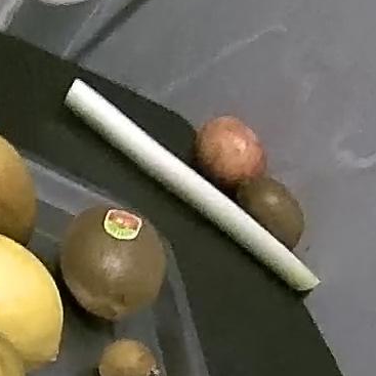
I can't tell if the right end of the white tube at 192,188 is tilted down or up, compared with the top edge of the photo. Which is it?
down
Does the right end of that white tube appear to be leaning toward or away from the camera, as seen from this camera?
away
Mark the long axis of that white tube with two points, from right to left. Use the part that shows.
313,291 and 65,93
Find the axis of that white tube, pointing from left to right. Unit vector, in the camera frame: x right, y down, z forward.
[0.77, 0.59, 0.24]
